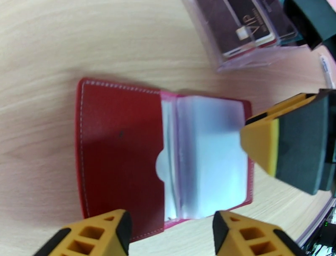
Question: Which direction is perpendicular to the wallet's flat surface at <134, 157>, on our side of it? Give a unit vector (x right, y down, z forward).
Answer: [0.59, -0.05, -0.81]

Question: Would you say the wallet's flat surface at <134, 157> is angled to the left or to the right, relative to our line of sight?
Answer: right

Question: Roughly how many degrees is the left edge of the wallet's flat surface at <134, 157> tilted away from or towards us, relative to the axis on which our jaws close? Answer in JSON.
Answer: {"direction": "towards", "degrees": 36}

